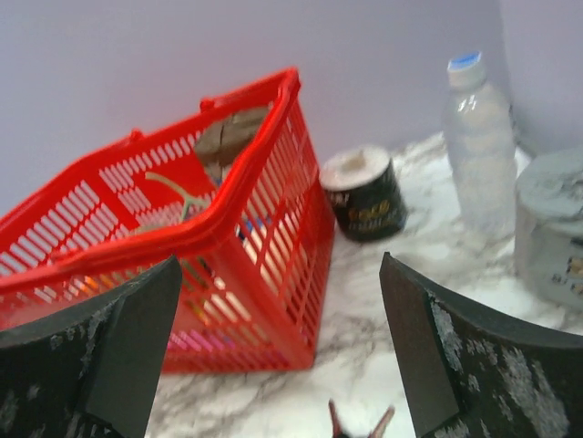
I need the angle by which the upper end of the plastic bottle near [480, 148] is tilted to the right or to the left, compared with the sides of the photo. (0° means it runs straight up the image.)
9 degrees left.

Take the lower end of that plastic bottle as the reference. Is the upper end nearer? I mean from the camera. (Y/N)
Y

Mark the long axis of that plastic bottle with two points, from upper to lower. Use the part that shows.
[465, 55] and [494, 238]

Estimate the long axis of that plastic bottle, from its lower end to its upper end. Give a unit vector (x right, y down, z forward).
[-0.40, -0.77, -0.49]

